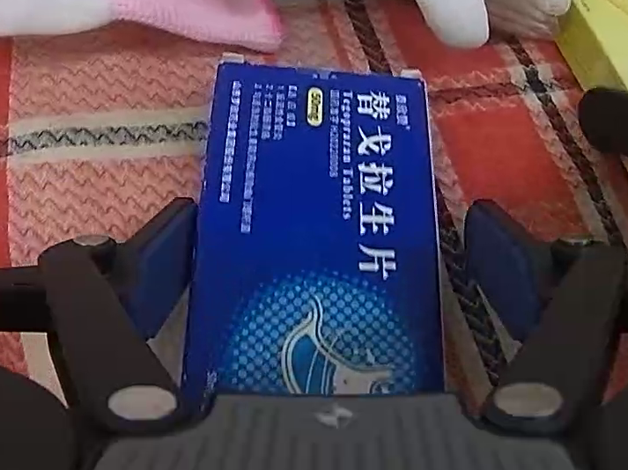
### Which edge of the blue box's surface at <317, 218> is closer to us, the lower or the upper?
the lower edge

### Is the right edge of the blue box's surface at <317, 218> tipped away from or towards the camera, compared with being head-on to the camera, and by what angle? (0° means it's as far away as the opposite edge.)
away from the camera by 6°

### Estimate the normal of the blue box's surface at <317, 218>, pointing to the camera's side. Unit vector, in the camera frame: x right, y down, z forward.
[0.09, -0.39, -0.92]

